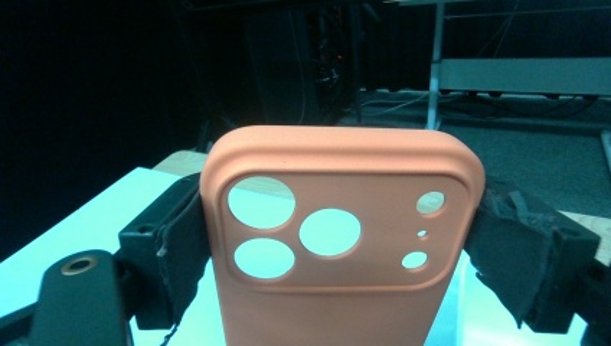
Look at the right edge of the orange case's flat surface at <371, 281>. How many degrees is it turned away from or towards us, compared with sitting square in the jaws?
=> 0 degrees.
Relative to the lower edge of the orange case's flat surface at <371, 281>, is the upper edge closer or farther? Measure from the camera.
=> Closer.
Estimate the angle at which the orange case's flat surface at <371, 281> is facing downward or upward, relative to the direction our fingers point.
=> Down by 8 degrees.
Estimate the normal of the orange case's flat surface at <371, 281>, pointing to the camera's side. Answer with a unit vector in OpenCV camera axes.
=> x=0.01, y=0.44, z=-0.90
